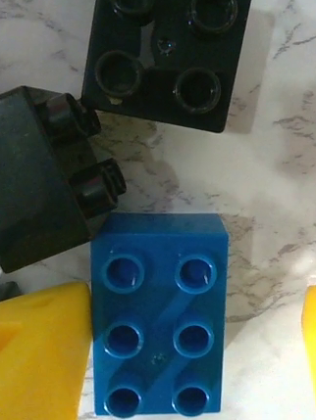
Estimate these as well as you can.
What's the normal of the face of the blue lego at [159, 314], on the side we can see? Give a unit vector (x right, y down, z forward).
(-0.04, 0.23, -0.97)
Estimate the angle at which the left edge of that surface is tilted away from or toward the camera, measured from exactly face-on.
Away by 2°.
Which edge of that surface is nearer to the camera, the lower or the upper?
Upper.
